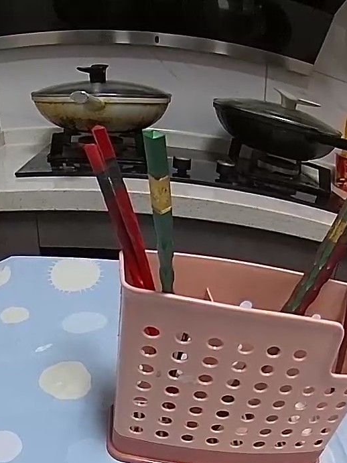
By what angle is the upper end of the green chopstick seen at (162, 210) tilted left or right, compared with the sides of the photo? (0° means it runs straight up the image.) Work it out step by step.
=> Ends: upper (152, 129); lower (168, 293)
Result: Left by 5°.
